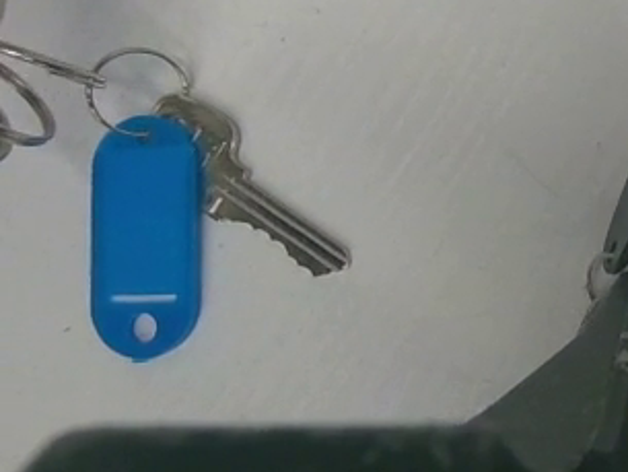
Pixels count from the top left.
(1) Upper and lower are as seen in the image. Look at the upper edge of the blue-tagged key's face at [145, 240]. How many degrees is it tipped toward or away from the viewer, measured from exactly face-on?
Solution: 1 degree away from the viewer
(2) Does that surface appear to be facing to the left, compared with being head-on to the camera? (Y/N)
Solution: Y
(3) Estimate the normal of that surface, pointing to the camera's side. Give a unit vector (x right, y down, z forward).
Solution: x=-0.41, y=-0.01, z=-0.91
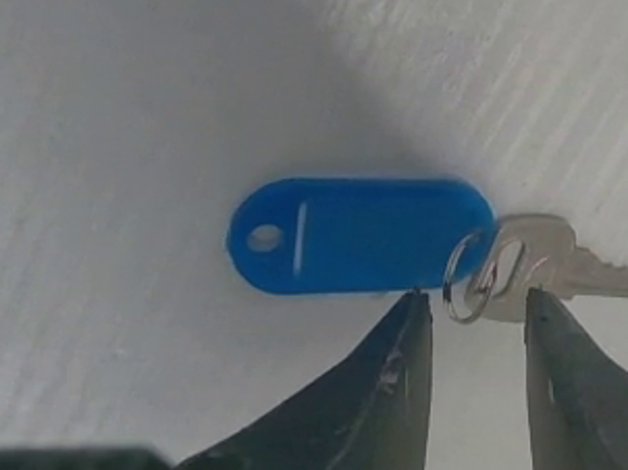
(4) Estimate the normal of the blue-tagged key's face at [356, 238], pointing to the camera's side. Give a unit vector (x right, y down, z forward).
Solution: x=0.21, y=0.46, z=-0.86
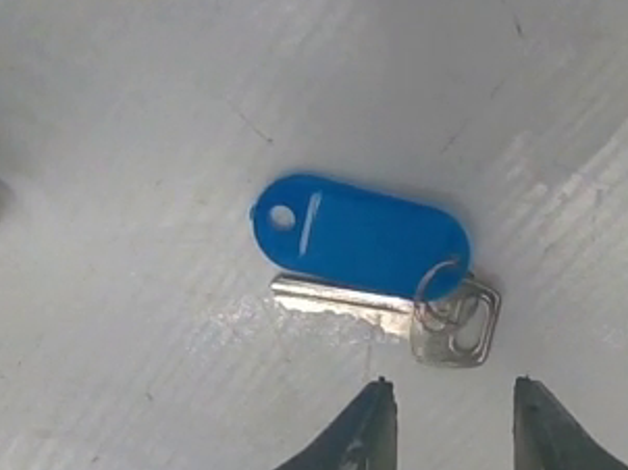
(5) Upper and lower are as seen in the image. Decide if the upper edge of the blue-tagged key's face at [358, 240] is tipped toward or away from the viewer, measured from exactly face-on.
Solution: toward the viewer
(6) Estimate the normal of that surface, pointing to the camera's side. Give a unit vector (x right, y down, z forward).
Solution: x=-0.13, y=0.23, z=-0.96
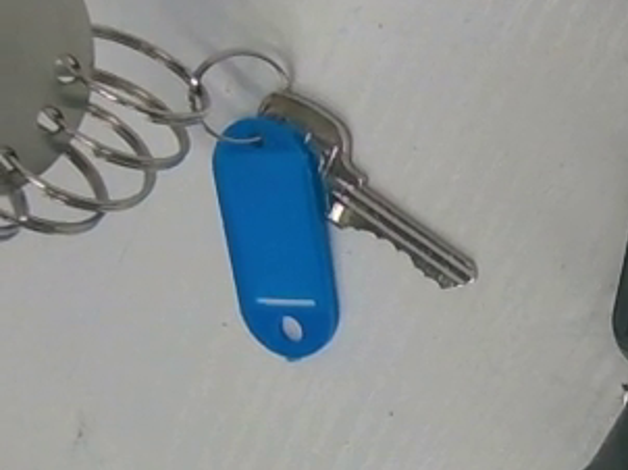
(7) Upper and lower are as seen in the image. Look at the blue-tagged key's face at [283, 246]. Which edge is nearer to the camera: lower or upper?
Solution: the upper edge
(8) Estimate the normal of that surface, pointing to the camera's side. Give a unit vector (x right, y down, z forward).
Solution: x=-0.51, y=0.26, z=-0.82
